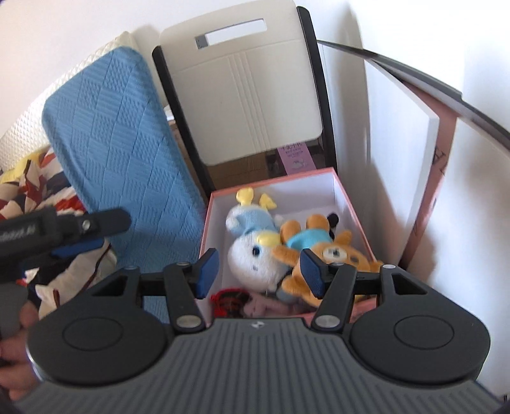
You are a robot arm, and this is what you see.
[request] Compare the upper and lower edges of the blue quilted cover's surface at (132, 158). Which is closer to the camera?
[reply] the upper edge
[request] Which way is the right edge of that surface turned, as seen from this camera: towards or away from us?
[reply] towards us
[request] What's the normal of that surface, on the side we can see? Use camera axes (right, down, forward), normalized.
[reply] [-0.10, 0.63, -0.77]
